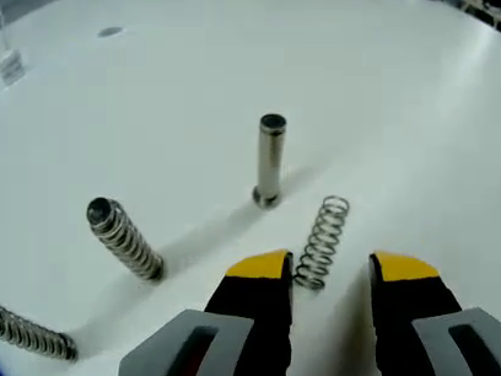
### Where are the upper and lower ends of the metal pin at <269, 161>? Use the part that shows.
<273, 114> and <267, 208>

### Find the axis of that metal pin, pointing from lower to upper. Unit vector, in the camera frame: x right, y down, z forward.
x=-0.02, y=-0.55, z=-0.83

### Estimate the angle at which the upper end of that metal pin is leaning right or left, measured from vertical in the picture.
right by 4 deg

